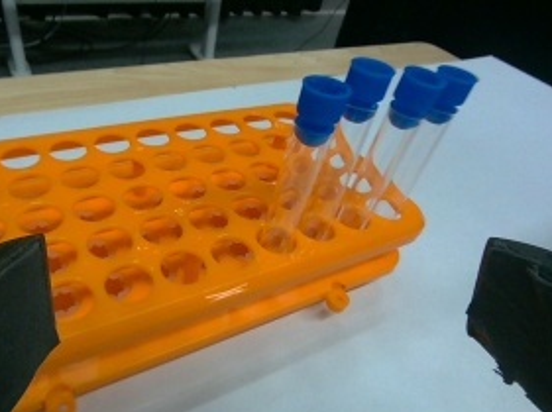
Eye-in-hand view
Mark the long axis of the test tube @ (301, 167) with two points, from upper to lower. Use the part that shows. (331, 77) and (273, 251)
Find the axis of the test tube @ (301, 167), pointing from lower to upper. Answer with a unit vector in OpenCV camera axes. [0.19, -0.65, -0.74]
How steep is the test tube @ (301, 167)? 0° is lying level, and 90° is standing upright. 82°
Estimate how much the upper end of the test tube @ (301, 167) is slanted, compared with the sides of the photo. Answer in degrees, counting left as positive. -18
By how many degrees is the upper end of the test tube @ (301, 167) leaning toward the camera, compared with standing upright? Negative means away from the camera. 8
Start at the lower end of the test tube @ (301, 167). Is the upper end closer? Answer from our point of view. Yes
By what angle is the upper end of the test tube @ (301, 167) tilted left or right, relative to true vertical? Left by 1°
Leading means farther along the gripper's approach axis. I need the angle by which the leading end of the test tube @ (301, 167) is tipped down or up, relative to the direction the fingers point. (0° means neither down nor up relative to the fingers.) Down by 54°
